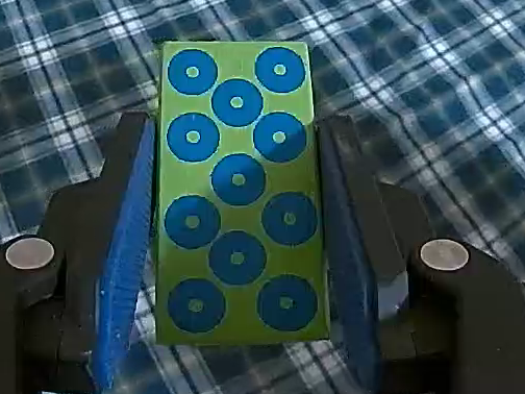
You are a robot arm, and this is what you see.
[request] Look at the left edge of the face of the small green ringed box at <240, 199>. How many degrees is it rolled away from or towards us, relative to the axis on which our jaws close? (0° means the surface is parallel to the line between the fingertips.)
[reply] 1 degree towards.
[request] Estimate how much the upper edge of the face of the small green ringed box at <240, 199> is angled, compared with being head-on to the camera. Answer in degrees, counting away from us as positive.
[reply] 11
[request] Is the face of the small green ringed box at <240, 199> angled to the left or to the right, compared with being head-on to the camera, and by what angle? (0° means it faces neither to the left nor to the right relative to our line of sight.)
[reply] 3 degrees right.
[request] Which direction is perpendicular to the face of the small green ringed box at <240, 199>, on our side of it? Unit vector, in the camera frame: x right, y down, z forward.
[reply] (0.08, -0.19, -0.98)
